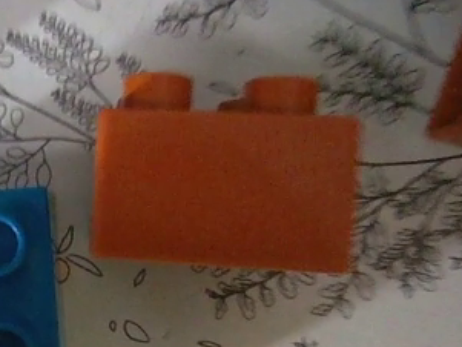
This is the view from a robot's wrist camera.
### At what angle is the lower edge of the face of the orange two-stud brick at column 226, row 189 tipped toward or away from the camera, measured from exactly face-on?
3 degrees toward the camera

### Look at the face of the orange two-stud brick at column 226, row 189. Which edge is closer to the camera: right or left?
The left edge

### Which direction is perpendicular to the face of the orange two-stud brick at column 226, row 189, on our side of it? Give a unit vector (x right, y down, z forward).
x=0.22, y=-0.08, z=-0.97

